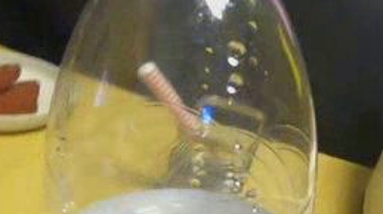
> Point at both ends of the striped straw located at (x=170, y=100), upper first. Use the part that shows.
(x=141, y=64) and (x=200, y=135)
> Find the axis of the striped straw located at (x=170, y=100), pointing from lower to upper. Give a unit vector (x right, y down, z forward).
x=-0.58, y=-0.82, z=-0.04
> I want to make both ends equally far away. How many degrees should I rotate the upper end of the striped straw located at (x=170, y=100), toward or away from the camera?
0°
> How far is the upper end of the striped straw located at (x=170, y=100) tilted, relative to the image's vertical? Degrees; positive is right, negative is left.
-39
